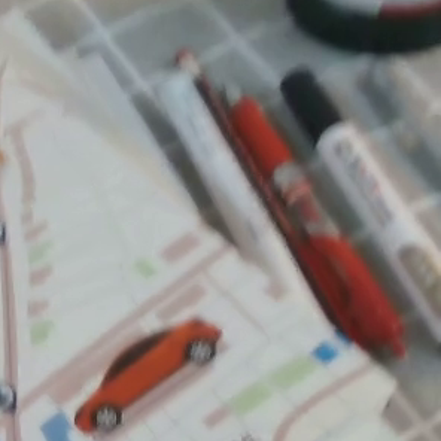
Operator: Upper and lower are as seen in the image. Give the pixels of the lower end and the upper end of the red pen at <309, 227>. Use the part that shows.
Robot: <385, 363> and <237, 94>
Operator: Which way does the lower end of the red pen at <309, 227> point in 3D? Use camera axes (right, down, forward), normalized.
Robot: [0.37, 0.77, -0.52]
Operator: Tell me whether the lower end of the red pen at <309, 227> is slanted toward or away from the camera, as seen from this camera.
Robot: toward
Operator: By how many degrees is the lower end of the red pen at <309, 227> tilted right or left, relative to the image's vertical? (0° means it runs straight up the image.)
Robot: 29° right
